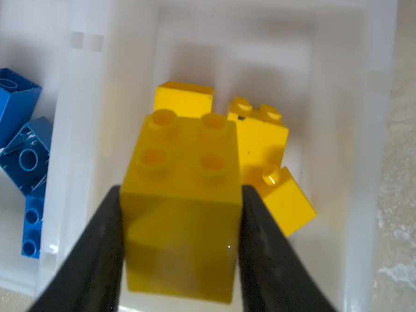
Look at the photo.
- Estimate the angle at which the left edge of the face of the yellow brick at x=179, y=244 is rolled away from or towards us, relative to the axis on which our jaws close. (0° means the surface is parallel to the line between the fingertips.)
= Away by 5°.
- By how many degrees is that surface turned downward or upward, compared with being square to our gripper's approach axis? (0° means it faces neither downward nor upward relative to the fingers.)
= Up by 15°.
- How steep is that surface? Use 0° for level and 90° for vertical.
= 16°.
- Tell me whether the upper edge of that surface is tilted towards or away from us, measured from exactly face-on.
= Towards.
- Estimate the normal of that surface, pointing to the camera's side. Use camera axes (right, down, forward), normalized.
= x=0.00, y=0.53, z=-0.85
